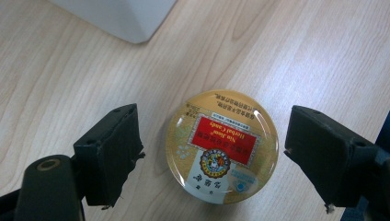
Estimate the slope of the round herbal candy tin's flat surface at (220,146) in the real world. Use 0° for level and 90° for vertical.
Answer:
1 degree
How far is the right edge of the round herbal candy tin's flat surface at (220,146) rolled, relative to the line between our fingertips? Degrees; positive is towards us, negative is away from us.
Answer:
1
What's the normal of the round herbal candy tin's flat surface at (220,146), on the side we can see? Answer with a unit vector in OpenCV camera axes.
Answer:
[-0.02, -0.16, -0.99]
